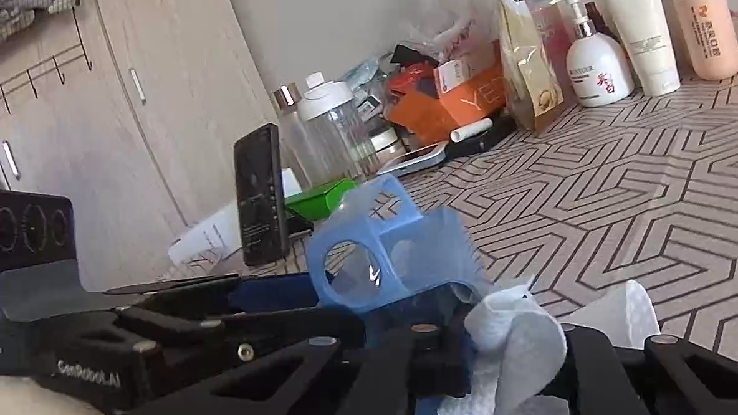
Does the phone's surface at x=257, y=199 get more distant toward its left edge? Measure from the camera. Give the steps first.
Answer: Normal (right, down, forward): x=-0.57, y=-0.11, z=-0.81
Result: Yes
